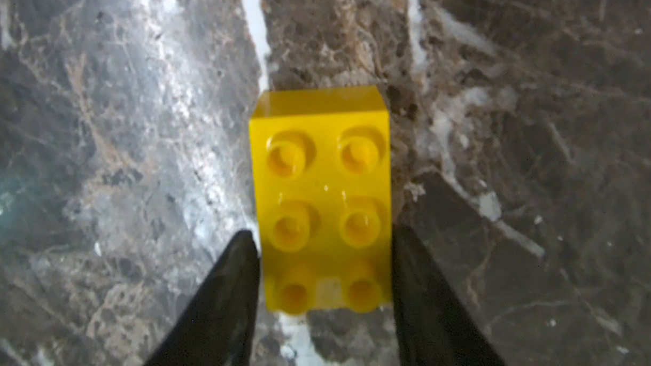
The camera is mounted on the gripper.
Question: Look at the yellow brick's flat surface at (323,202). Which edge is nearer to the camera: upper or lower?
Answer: Upper

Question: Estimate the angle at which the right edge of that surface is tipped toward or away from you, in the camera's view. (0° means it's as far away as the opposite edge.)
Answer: Away by 4°

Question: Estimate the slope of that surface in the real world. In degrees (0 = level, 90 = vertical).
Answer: 3°

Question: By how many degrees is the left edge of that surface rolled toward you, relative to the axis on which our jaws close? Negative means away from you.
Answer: 3

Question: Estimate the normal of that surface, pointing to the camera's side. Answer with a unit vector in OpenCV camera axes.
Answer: [0.06, 0.47, -0.88]

